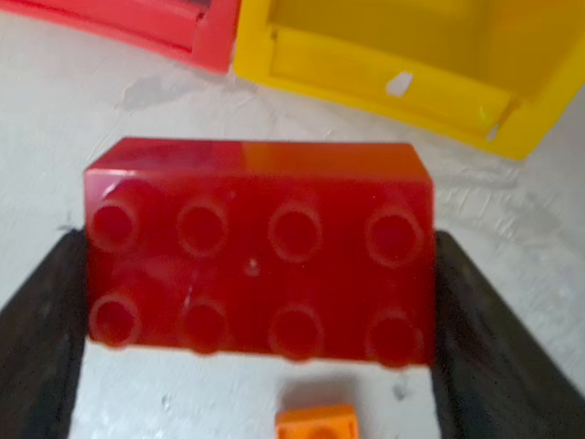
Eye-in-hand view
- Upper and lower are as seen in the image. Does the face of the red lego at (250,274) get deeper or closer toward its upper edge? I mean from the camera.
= closer
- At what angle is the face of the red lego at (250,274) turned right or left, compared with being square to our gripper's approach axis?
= 5° left
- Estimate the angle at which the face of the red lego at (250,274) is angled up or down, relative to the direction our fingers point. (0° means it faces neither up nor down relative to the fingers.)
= 25° up
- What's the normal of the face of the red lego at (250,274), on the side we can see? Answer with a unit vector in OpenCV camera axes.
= (0.00, 0.43, -0.91)
